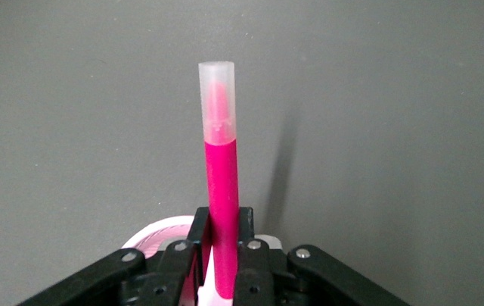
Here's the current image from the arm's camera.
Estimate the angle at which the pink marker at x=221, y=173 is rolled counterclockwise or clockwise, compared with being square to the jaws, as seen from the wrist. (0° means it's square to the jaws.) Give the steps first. Ends: lower x=226, y=298; upper x=216, y=61
Axis, upper to lower (right, down, forward): x=0.02, y=0.92, z=0.39
Fingers: x=0.01, y=-0.17, z=0.98
Result: 0 degrees.
